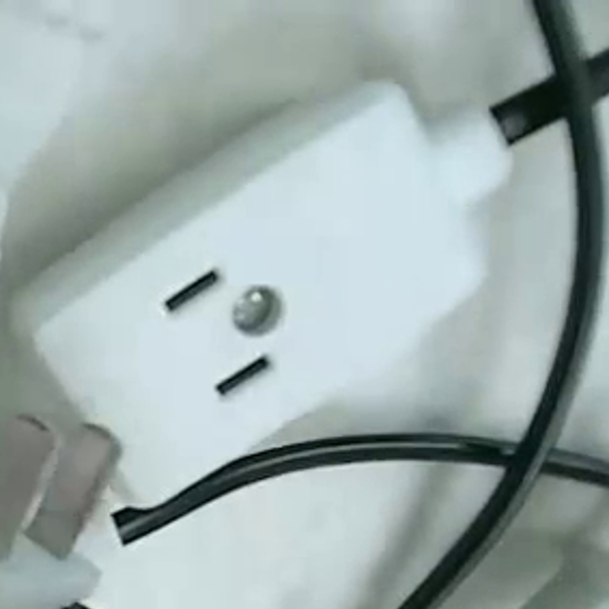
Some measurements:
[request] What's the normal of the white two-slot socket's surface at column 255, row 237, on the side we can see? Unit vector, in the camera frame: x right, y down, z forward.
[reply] [0.34, 0.15, -0.93]
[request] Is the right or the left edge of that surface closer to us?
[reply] Left
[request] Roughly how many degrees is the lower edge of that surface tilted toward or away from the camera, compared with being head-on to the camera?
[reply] Away by 5°
